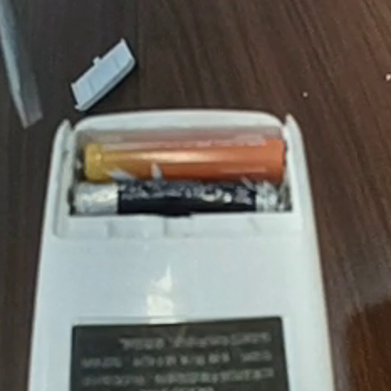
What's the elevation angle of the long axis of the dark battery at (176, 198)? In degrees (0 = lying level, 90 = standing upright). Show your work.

Ends: left (72, 197); right (279, 199)
Axis, right to left (right, down, forward): (-1.00, -0.01, 0.00)
Up: (-0.55, -0.39, -0.74)
Result: 34 deg

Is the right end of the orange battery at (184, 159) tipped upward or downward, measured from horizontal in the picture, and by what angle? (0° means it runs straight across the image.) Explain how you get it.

Ends: right (284, 159); left (84, 161)
Result: Up by 1 deg

